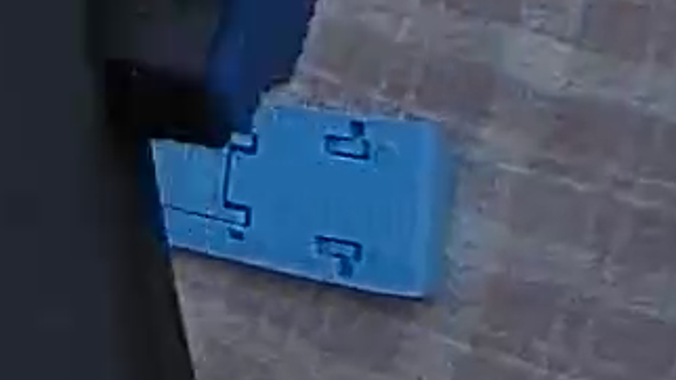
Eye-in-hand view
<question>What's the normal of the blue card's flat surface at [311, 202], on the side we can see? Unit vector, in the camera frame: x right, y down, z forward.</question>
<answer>(-0.45, 0.04, -0.89)</answer>
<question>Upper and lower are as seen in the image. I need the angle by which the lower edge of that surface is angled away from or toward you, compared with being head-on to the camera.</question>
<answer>3° away from me</answer>
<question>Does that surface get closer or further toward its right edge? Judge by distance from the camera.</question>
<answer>closer</answer>
